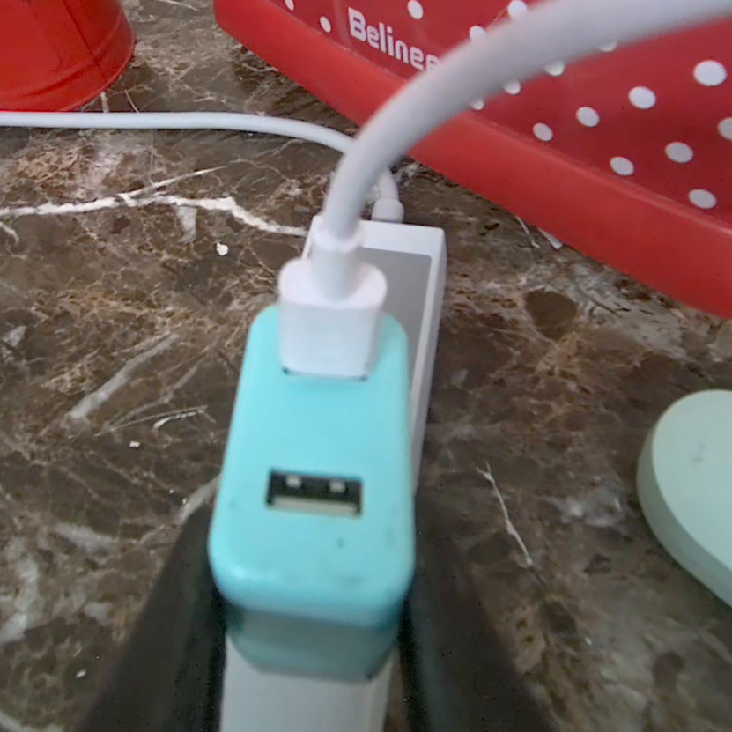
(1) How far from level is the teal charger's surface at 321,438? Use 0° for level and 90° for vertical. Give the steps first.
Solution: Normal (right, down, forward): (0.03, -0.45, -0.89)
Up: (-0.09, -0.44, -0.89)
Result: 7°
